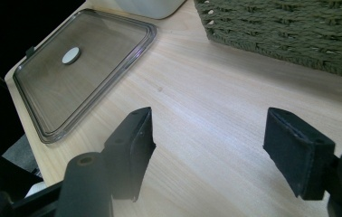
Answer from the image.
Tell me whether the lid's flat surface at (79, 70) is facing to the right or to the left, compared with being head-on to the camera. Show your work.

Normal (right, down, forward): (-0.46, -0.50, -0.73)
Result: to the left

